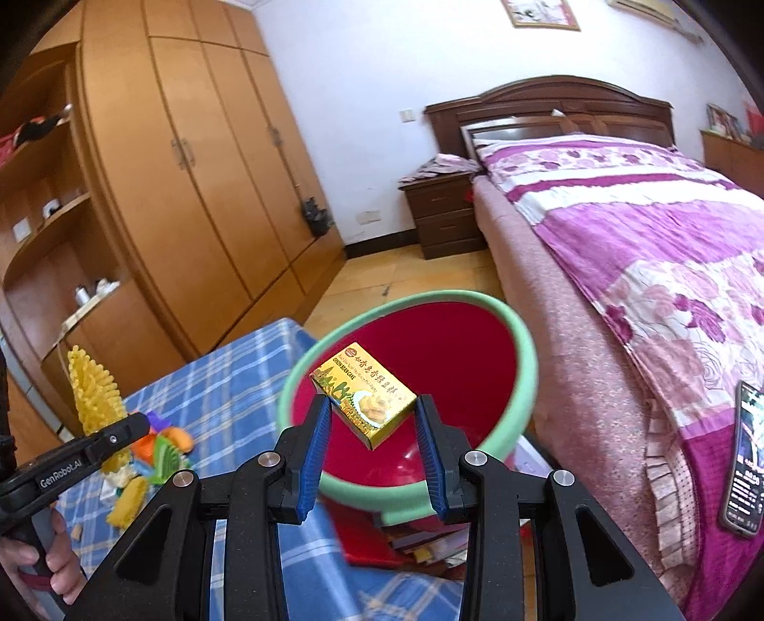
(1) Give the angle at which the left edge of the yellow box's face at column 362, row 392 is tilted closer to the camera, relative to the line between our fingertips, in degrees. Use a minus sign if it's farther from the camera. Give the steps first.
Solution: Normal (right, down, forward): (-0.10, -0.69, -0.72)
Line between the fingertips: (1.00, 0.00, 0.03)
Result: -7
